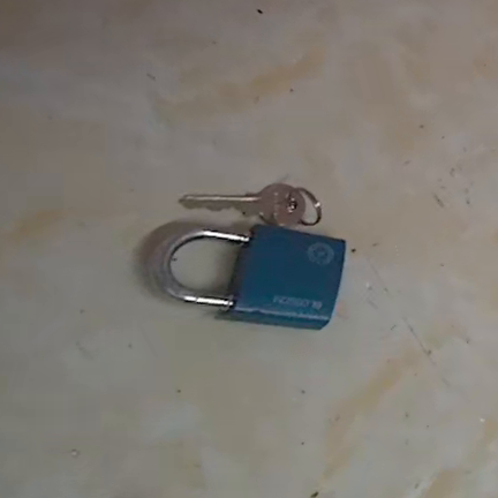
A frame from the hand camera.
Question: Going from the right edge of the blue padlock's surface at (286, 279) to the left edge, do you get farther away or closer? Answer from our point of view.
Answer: Closer

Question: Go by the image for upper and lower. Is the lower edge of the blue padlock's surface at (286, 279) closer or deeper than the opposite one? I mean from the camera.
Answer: Closer

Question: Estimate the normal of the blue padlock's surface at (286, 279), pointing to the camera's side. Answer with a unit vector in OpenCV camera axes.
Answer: (0.34, -0.37, -0.86)

